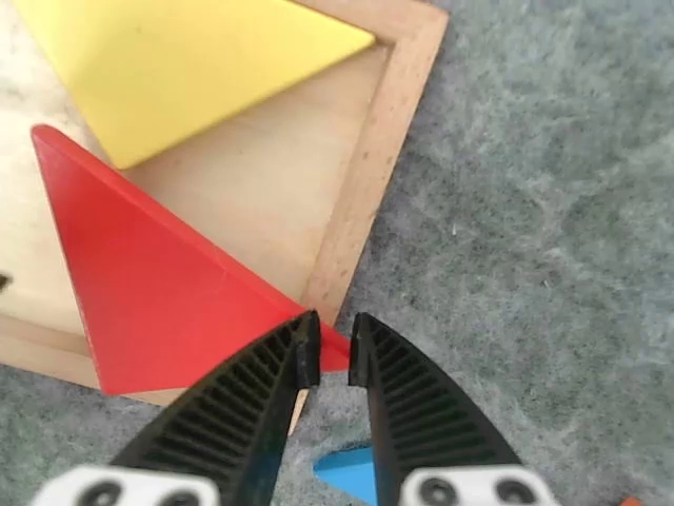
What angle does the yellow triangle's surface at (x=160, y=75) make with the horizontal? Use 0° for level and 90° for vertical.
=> 2°
